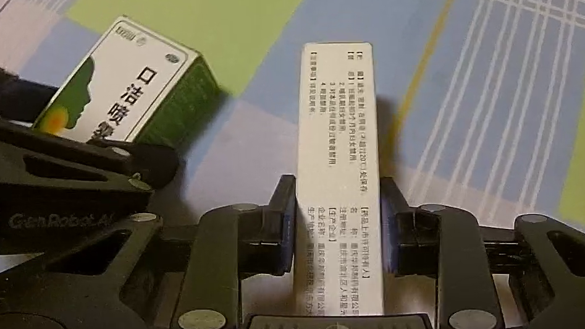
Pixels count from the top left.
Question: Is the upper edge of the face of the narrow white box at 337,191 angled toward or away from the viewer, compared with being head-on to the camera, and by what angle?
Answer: 19 degrees away.

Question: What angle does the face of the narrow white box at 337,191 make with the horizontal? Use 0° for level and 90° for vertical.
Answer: 4 degrees.

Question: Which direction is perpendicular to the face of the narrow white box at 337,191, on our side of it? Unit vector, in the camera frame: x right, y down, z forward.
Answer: x=-0.14, y=-0.38, z=-0.91

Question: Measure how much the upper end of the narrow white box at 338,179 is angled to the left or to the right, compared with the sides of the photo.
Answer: 0 degrees.

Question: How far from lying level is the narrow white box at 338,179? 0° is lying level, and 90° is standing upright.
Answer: 2 degrees.

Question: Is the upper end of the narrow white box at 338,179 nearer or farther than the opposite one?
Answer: Farther.

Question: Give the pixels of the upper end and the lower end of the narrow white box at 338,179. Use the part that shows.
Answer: 338,42 and 337,315

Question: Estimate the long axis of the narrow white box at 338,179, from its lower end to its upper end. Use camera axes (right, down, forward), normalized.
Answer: x=0.05, y=-0.92, z=0.38

